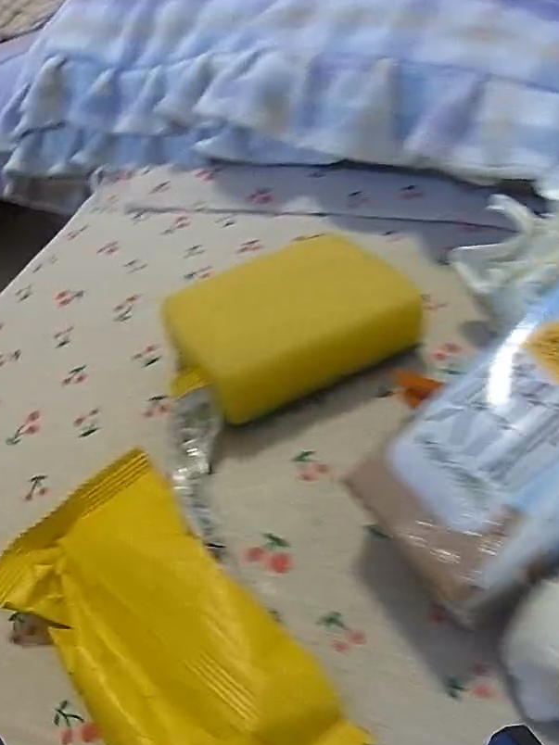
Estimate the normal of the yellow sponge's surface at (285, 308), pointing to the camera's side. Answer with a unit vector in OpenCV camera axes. [-0.11, -0.70, -0.71]
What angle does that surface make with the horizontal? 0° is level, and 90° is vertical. 2 degrees
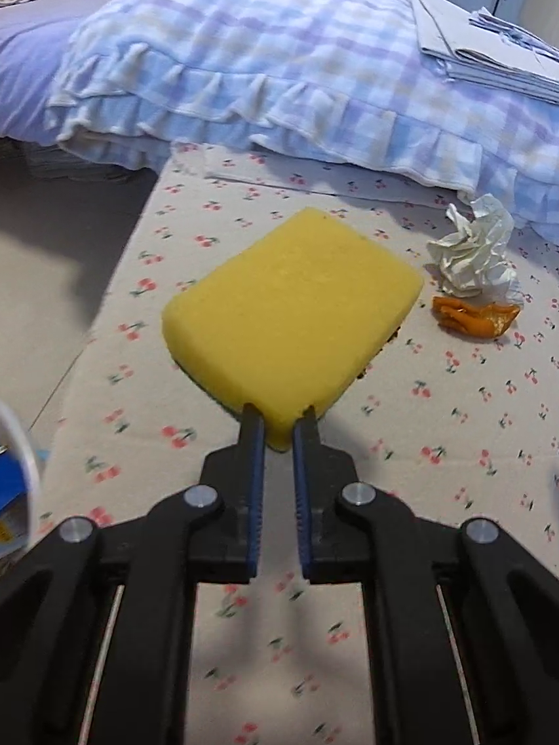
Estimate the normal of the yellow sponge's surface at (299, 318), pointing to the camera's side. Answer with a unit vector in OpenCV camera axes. [0.15, -0.45, -0.88]
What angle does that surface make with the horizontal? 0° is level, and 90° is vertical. 4 degrees
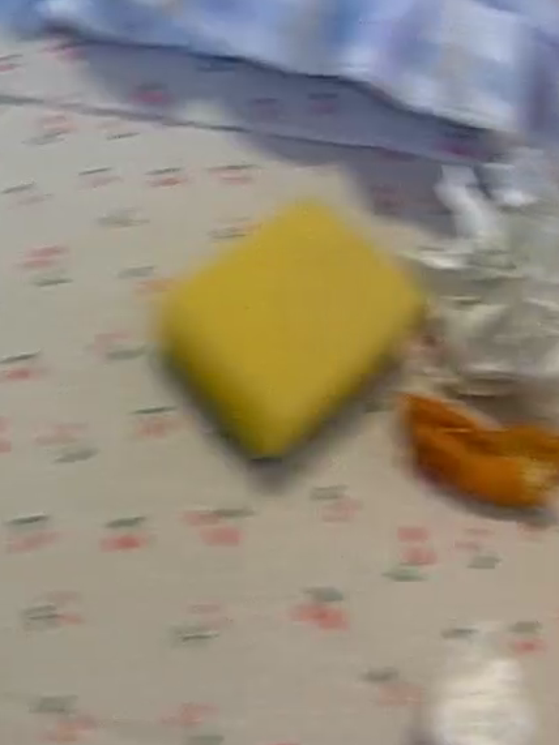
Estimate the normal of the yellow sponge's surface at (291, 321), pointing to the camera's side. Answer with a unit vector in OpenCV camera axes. [0.27, -0.55, -0.79]
